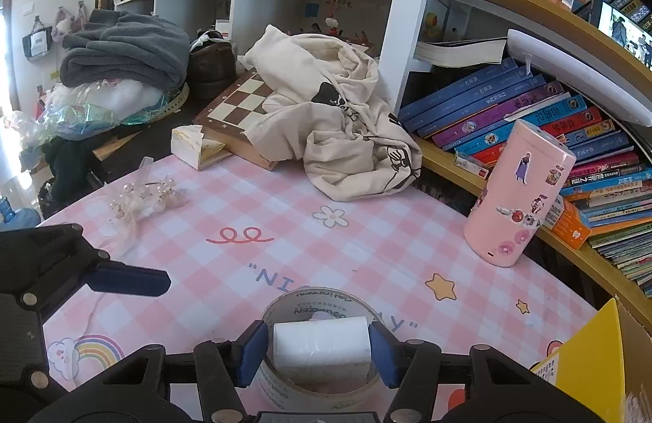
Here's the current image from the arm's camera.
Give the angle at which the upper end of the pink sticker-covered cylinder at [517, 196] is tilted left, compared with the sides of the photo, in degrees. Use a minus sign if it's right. -29
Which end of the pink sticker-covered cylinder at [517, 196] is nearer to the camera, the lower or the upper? Upper
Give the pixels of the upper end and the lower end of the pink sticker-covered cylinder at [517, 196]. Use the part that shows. [548, 133] and [480, 256]
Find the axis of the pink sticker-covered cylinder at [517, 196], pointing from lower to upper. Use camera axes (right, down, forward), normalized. [0.18, -0.80, -0.57]
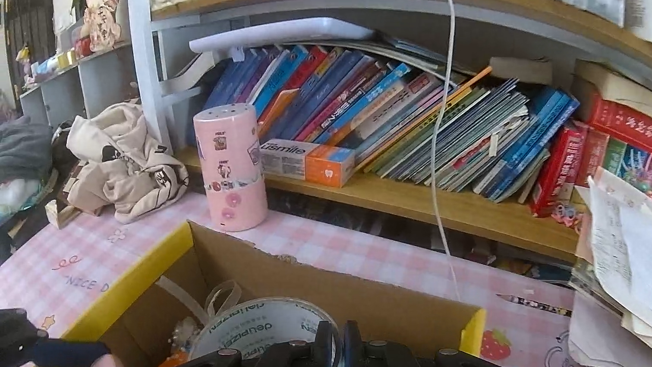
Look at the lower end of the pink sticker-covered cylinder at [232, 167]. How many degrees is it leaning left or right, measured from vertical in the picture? 10° right
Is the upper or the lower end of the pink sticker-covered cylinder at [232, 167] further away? Lower
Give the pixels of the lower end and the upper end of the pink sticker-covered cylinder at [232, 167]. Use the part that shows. [244, 229] and [223, 105]
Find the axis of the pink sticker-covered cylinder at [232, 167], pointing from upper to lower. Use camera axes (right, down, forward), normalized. [0.03, 0.90, 0.43]
